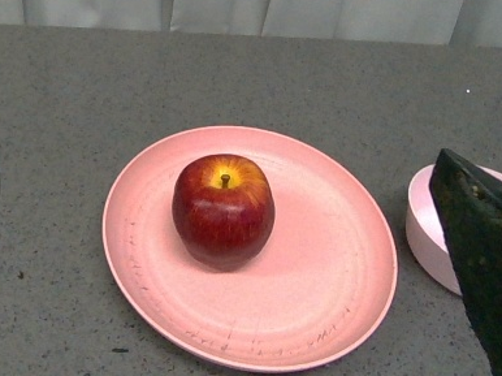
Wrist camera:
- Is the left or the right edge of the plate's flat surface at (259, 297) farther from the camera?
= Right.
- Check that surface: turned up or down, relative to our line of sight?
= Up.
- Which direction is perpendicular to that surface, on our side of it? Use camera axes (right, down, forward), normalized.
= [0.17, -0.67, -0.72]
